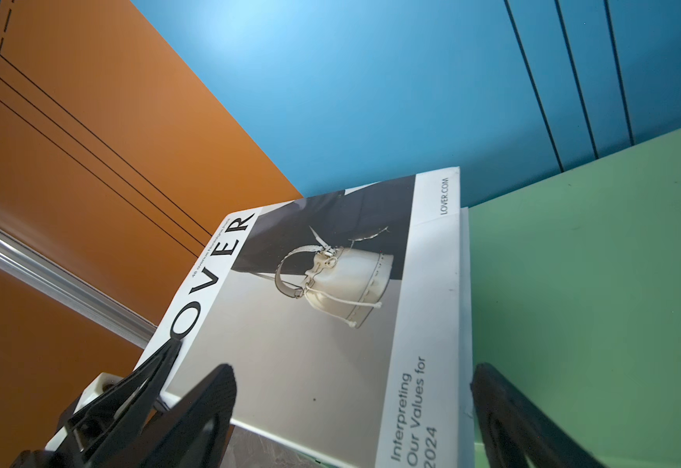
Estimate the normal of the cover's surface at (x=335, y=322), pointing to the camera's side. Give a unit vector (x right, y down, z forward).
(-0.47, -0.61, -0.64)
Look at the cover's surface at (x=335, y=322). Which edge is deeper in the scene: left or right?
Left
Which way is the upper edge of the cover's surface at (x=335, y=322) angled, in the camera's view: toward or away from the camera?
Away
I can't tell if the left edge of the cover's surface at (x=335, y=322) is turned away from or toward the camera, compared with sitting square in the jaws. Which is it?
Away
